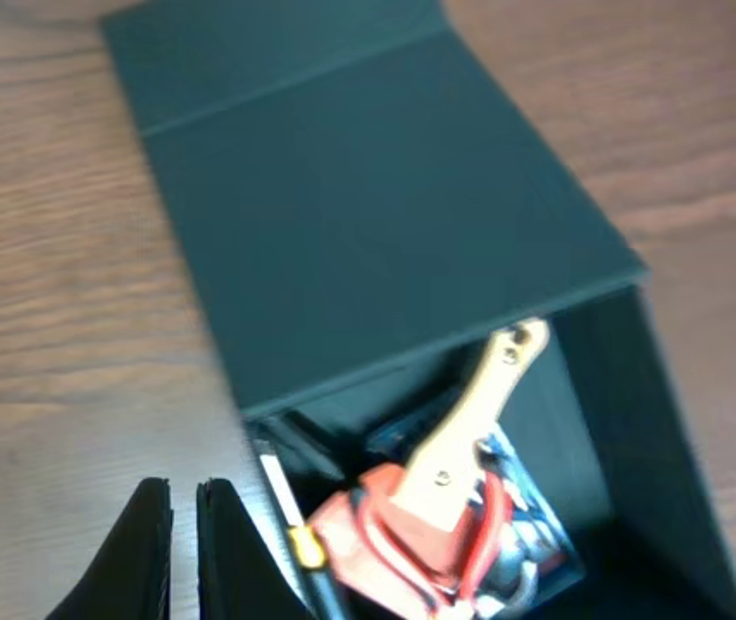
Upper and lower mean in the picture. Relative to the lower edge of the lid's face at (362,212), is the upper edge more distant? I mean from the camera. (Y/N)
Y
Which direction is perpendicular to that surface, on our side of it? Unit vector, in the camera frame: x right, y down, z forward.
[0.10, -0.42, -0.90]
